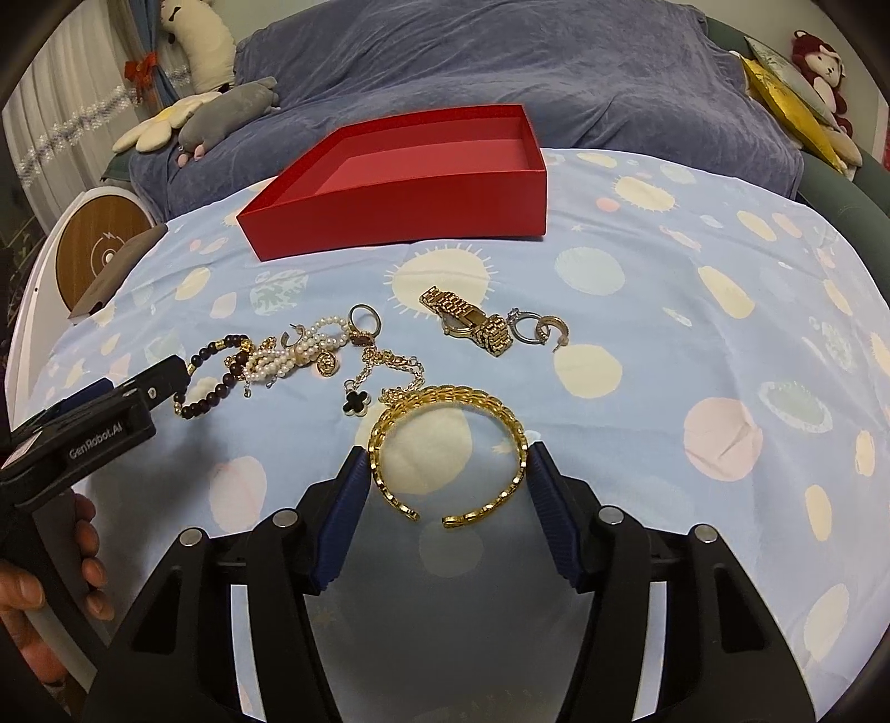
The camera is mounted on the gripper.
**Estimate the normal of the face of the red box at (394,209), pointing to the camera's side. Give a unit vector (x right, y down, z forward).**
x=-0.12, y=0.80, z=-0.58

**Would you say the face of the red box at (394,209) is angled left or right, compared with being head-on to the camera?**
Left.

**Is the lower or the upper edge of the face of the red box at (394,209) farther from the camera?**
The lower edge.

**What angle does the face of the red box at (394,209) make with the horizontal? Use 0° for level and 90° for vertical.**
89 degrees.

